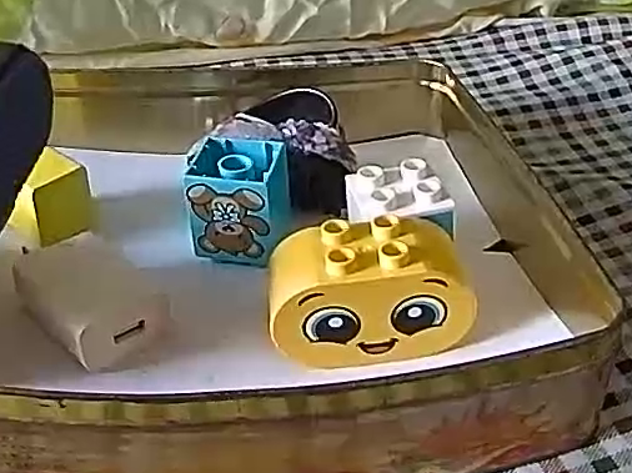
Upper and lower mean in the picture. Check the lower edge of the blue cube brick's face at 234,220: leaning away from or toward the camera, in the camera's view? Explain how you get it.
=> Normal (right, down, forward): (-0.15, 0.58, -0.80)
Result: away from the camera
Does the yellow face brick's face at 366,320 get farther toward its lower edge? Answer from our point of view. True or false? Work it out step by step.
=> Normal (right, down, forward): (0.06, 0.56, -0.82)
Result: true
